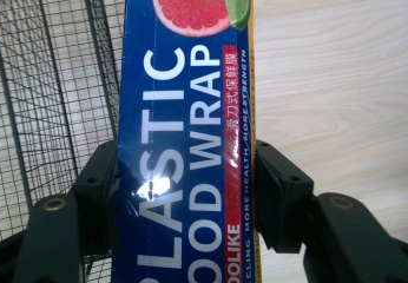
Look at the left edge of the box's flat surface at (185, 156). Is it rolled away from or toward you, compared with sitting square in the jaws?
away

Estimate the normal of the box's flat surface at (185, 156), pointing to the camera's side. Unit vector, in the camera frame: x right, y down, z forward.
(0.03, -0.14, -0.99)

